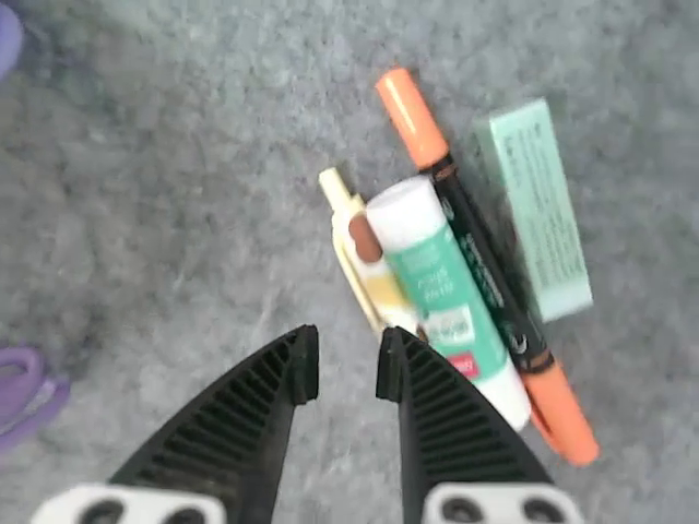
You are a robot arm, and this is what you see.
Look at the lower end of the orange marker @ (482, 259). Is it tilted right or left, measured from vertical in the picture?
right

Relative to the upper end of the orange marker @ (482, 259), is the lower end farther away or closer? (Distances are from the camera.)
farther away

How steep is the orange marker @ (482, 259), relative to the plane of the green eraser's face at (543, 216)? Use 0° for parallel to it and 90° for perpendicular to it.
5 deg

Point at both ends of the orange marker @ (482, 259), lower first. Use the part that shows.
(584, 464) and (390, 71)

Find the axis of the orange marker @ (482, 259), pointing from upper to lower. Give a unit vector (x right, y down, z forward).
x=0.47, y=0.87, z=0.14

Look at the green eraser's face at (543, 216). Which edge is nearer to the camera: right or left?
left

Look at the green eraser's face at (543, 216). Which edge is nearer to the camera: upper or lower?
upper

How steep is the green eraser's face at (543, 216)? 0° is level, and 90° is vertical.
4 deg

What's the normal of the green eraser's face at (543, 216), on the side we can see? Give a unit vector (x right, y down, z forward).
x=0.07, y=0.22, z=-0.97

